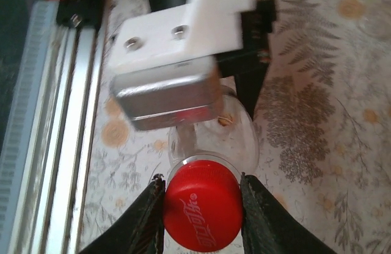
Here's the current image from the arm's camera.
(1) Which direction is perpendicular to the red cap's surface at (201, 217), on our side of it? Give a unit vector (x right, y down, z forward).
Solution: [-0.09, 0.31, -0.95]
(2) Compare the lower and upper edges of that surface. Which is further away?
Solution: lower
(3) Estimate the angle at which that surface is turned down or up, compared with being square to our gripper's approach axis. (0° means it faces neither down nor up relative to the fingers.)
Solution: up by 13°
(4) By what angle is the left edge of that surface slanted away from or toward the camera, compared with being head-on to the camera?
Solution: away by 5°
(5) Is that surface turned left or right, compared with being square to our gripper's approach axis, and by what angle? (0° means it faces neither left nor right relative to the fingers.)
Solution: left by 5°
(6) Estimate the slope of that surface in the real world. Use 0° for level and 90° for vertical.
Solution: 27°
